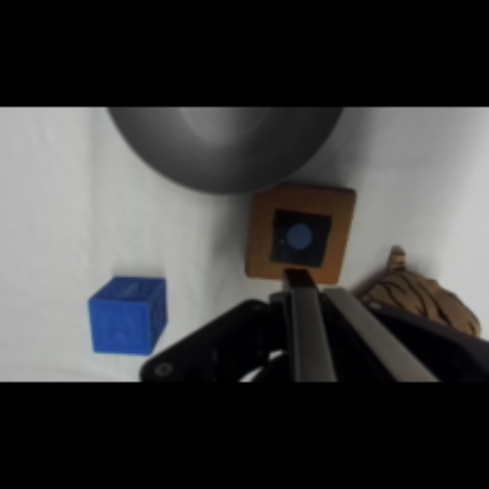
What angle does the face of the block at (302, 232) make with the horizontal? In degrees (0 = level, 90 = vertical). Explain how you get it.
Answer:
Normal (right, down, forward): [0.01, 0.26, -0.96]
Up: [0.00, 0.25, -0.97]
Result: 1 degree
